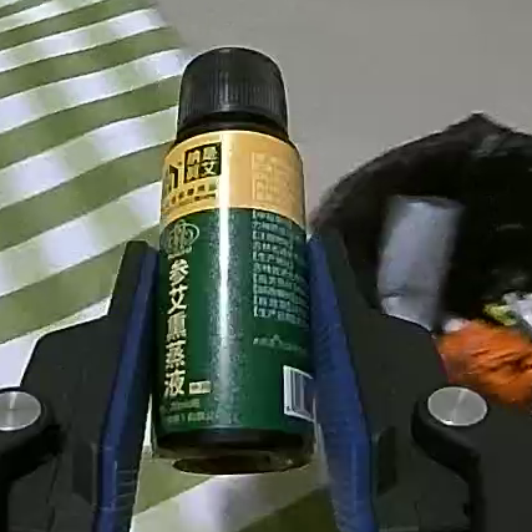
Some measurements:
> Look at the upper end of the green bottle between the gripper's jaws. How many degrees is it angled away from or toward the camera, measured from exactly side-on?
away by 32°
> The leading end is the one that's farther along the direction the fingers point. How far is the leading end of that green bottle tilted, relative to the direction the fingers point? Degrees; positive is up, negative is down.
32
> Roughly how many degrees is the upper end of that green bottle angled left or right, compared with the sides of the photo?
right by 1°
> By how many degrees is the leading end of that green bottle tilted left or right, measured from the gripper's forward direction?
right by 2°
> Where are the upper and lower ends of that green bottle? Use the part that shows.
(236, 47) and (227, 474)
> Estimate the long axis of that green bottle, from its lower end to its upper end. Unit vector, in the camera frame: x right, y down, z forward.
[-0.01, -0.88, 0.48]
